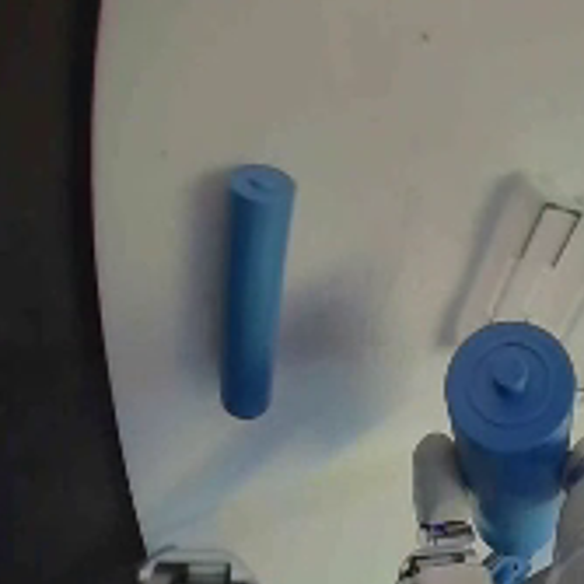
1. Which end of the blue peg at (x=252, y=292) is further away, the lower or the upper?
the lower end
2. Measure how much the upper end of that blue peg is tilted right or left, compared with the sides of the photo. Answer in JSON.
{"direction": "right", "degrees": 4}
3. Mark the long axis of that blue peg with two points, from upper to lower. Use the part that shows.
(x=266, y=165) and (x=246, y=418)
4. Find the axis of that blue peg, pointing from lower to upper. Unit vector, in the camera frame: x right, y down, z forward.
x=0.12, y=-0.84, z=-0.53
